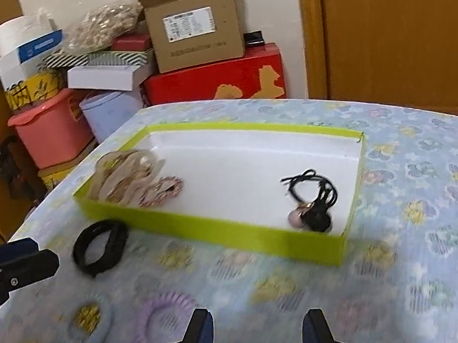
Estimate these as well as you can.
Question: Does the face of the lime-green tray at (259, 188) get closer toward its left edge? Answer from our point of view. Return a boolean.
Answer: False

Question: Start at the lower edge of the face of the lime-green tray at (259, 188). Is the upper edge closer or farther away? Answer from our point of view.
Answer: Farther away

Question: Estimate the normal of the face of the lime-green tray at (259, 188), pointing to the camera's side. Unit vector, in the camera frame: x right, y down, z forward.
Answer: (-0.20, -0.81, -0.55)

